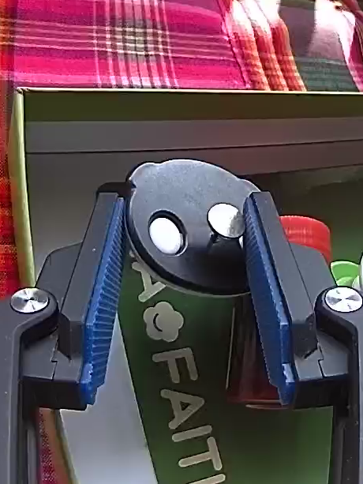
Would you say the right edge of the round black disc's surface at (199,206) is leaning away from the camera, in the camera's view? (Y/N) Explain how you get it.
Normal (right, down, forward): [0.33, -0.38, -0.87]
Result: Y
